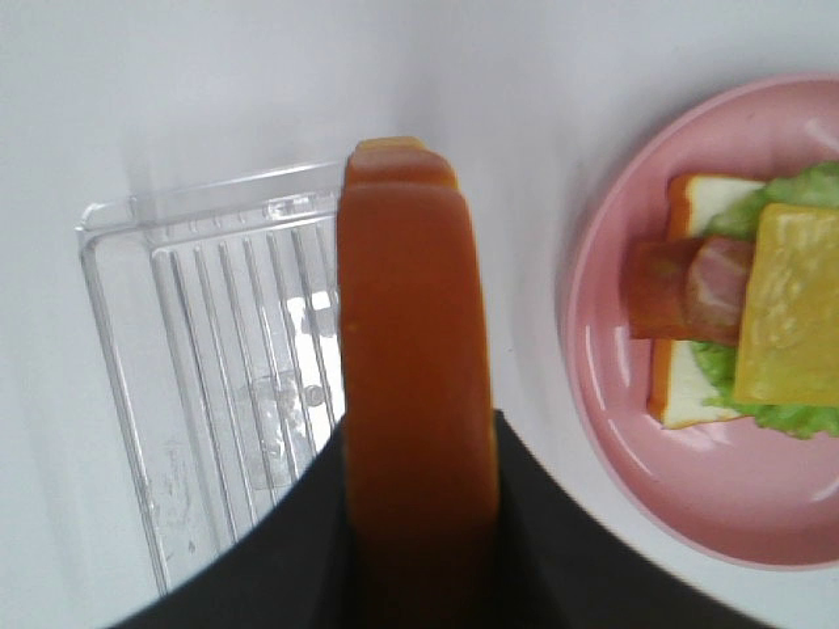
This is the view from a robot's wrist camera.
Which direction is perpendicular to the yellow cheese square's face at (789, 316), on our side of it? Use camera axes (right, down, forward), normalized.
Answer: x=0.14, y=0.16, z=-0.98
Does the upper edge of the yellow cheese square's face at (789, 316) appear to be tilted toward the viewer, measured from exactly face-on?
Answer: Yes
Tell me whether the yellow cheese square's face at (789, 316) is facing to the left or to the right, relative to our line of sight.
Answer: Right
